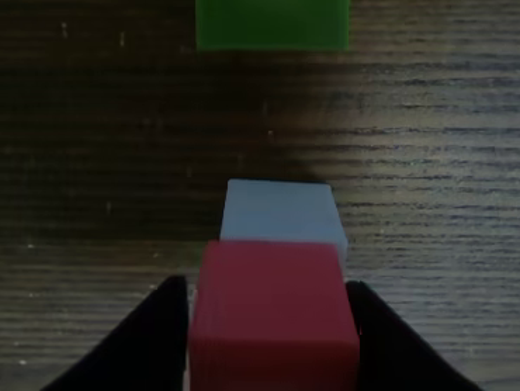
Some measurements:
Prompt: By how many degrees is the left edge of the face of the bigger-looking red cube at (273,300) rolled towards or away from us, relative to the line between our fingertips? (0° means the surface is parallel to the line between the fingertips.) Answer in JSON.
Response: {"direction": "towards", "degrees": 4}

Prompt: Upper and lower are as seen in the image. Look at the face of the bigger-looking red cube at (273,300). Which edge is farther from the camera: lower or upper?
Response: The upper edge.

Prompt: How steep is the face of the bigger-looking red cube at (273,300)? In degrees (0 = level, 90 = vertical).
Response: 84 degrees.

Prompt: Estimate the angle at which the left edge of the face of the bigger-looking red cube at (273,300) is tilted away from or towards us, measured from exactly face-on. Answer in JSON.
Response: {"direction": "towards", "degrees": 6}

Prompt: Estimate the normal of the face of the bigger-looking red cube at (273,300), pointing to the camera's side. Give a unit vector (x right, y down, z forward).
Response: [0.06, -0.84, -0.54]

